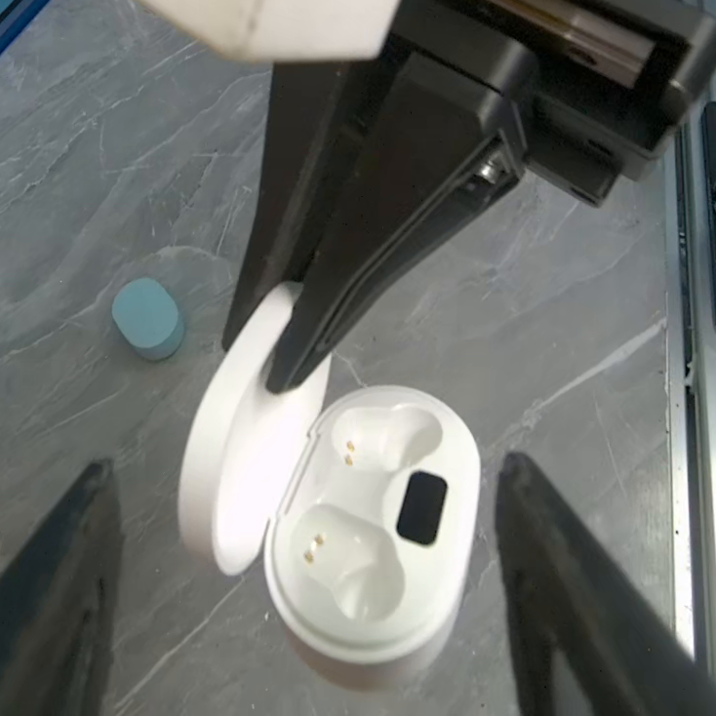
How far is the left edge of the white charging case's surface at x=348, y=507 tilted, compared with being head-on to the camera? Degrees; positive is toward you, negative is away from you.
-2

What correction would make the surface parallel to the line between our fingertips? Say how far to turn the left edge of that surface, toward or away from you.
Turn it toward me by 4°

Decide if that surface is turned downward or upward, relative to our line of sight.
Up

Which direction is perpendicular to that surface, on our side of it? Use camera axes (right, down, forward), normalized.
[-0.03, -0.65, -0.76]

